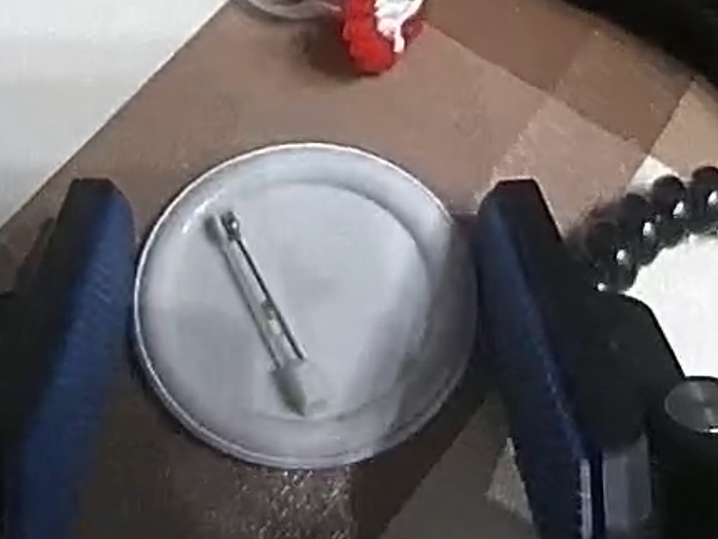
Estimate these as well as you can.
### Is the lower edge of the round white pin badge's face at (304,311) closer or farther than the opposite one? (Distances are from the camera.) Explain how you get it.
Normal (right, down, forward): (0.03, -0.24, -0.97)
Result: Closer.

